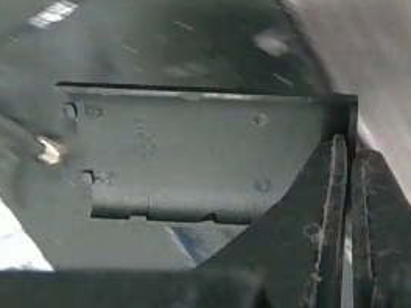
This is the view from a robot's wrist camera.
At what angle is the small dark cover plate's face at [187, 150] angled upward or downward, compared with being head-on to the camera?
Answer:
downward by 22°
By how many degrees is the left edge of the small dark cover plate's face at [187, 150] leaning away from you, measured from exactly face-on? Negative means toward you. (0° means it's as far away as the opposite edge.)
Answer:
16
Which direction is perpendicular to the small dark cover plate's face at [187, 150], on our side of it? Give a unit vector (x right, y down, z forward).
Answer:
[-0.24, 0.37, -0.90]
